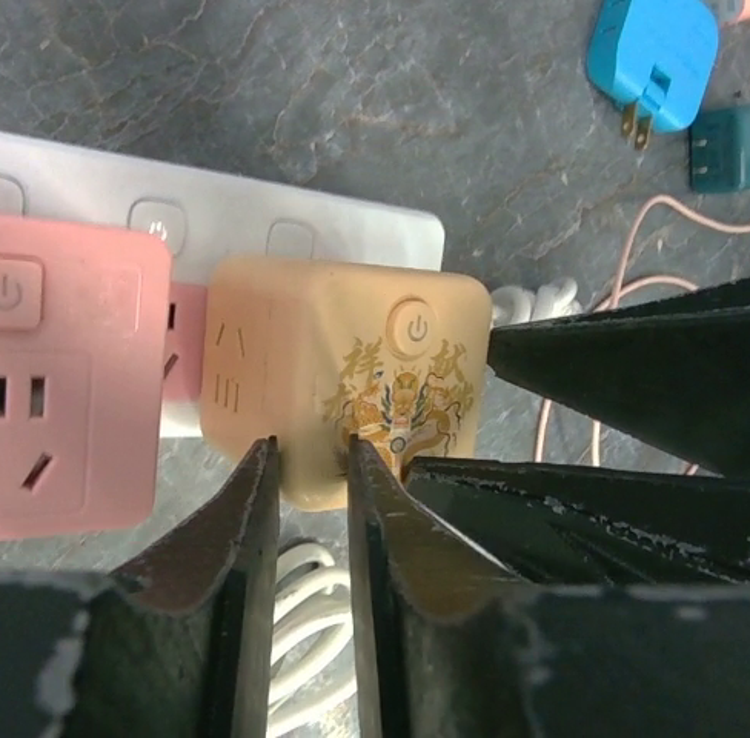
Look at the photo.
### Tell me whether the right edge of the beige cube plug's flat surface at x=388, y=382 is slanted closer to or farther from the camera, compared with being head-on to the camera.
Farther

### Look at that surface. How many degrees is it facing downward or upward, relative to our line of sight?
Down by 11°

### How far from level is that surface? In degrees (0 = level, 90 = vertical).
1°

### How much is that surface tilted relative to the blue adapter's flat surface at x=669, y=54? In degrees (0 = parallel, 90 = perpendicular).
3°

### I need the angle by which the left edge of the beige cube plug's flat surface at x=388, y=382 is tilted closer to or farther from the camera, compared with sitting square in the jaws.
Closer by 29°

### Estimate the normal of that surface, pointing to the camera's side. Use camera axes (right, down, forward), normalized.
[0.56, 0.14, -0.82]

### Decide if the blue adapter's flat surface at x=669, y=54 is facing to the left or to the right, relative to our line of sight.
Right

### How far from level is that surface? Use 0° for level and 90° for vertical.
2°

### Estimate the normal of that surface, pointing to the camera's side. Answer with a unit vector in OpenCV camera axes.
[0.55, 0.19, -0.82]

